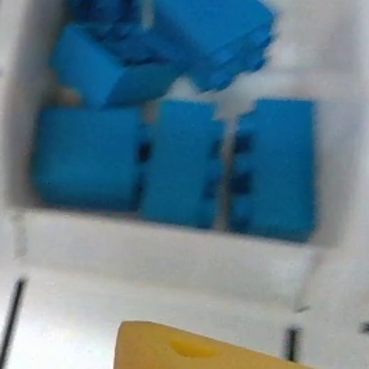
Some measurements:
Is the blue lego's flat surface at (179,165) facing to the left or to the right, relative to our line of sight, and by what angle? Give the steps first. Normal (right, down, forward): (0.12, -0.38, -0.92)
Result: Right by 7 deg
